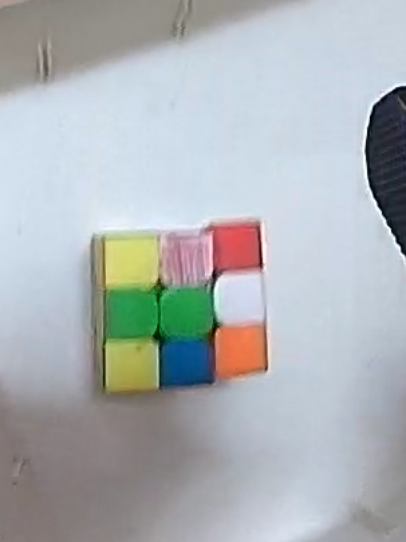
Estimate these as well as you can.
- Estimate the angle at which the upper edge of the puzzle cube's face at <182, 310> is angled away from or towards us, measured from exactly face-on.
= 4° towards us
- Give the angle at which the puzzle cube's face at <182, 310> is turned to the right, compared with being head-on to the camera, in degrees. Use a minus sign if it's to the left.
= 9
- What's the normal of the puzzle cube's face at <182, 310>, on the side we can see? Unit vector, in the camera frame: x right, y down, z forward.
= [0.17, 0.03, -0.98]
